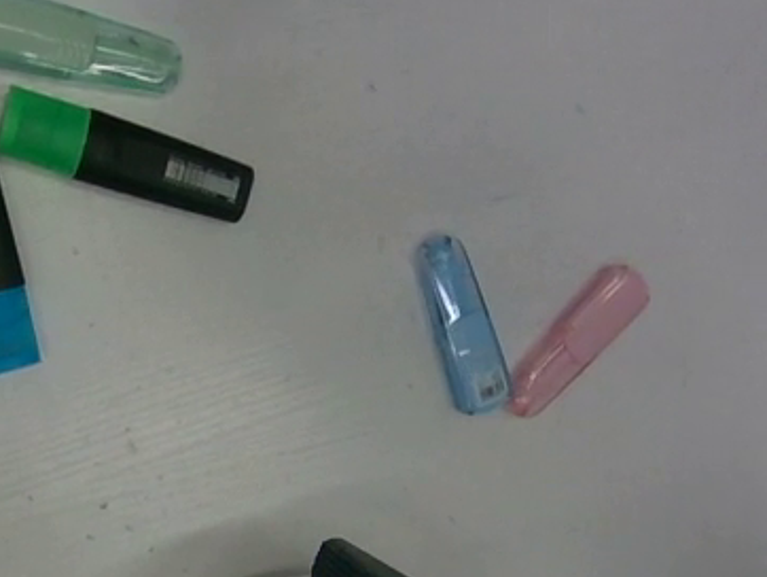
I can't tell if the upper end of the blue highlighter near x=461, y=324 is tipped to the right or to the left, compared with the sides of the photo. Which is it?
left
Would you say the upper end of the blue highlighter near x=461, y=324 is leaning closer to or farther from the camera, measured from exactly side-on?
closer
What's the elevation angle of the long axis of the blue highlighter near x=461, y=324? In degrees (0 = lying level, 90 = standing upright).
3°
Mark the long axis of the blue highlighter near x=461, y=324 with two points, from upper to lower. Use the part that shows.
x=434, y=234 and x=487, y=413
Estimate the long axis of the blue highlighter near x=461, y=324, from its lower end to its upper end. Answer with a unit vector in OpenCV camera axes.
(-0.31, -0.93, -0.19)
